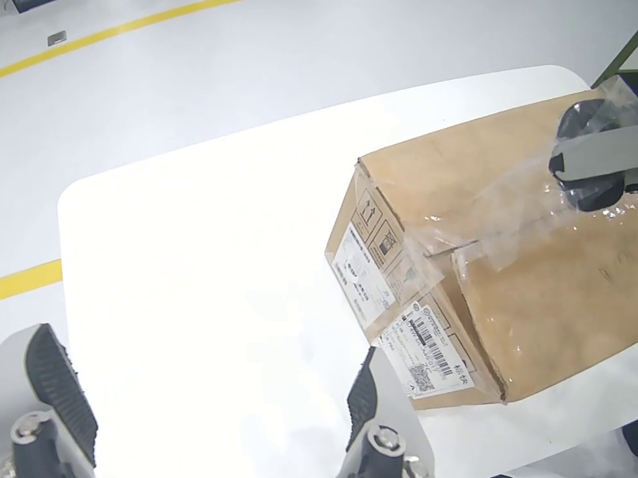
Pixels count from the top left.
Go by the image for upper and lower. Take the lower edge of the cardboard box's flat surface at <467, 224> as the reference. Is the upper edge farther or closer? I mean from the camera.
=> Farther
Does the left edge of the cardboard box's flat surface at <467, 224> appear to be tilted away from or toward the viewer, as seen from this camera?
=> Toward the viewer
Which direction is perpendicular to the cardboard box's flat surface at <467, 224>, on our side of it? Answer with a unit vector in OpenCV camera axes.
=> (0.16, -0.54, -0.83)
